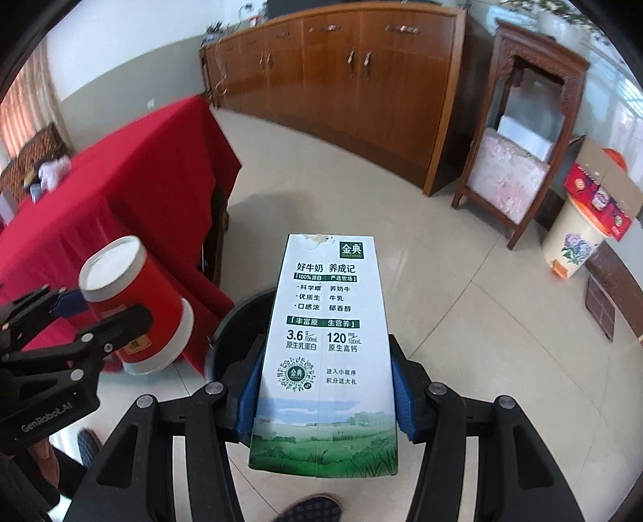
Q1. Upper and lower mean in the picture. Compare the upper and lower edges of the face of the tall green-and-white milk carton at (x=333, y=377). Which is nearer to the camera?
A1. lower

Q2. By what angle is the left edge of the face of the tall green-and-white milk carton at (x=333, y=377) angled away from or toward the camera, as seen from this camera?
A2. 3 degrees toward

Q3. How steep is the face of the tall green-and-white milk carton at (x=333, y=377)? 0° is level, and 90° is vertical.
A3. 4 degrees

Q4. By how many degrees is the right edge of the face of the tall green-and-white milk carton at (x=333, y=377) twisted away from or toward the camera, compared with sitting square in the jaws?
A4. 0 degrees

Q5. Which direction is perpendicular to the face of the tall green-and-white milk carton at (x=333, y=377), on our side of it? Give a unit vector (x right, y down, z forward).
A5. (0.00, -0.69, -0.73)

